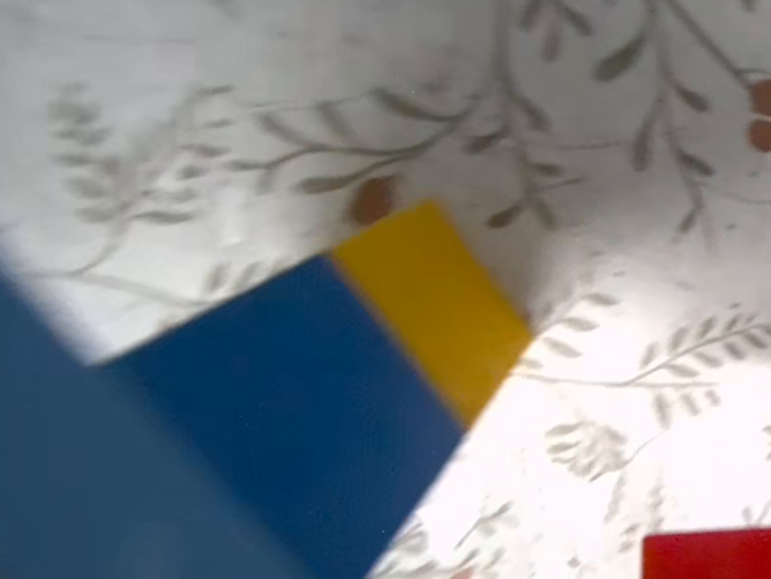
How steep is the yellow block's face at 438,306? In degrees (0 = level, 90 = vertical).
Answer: 77°
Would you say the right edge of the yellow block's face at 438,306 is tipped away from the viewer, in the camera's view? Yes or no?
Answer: yes
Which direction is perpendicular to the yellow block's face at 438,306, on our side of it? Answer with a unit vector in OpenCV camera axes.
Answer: [0.59, -0.44, -0.68]
